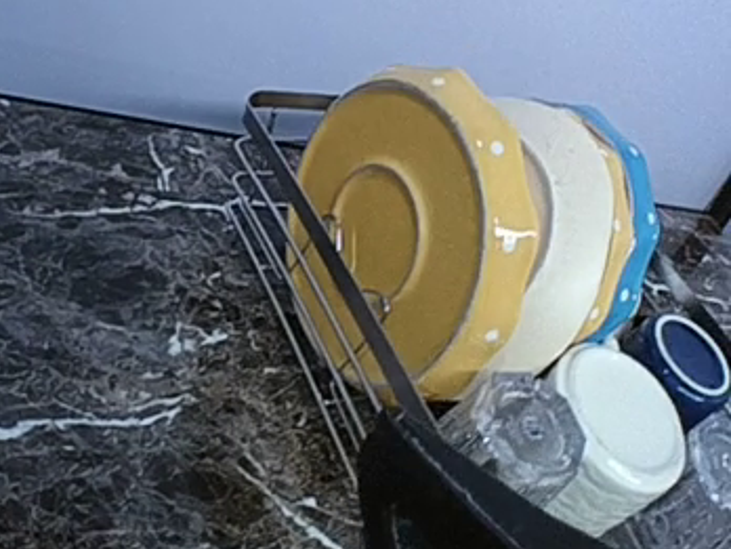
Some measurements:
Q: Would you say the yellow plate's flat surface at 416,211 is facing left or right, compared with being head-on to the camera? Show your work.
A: Normal (right, down, forward): [-0.74, 0.06, -0.67]
Result: left
